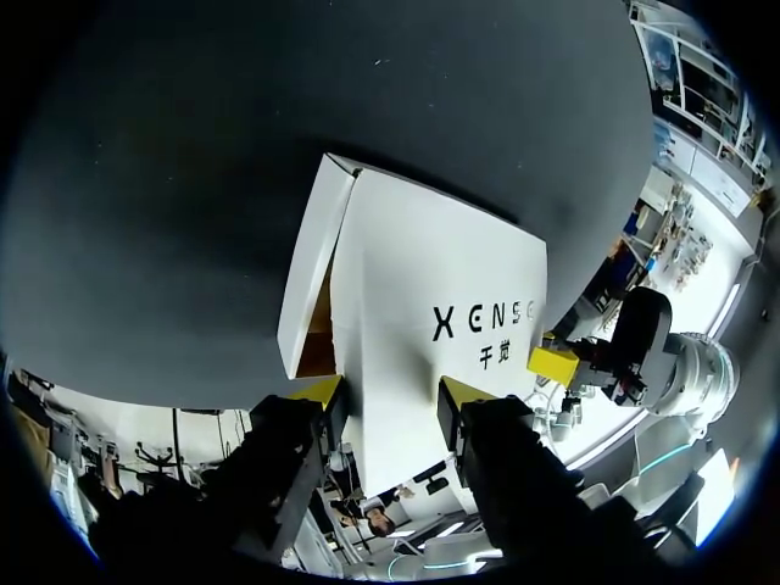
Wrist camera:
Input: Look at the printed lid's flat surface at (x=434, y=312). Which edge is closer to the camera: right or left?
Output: left
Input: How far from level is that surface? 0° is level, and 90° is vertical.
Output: 34 degrees
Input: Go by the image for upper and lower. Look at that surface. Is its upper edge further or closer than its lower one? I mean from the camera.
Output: closer
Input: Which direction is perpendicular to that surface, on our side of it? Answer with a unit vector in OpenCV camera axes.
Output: [0.58, 0.11, -0.81]
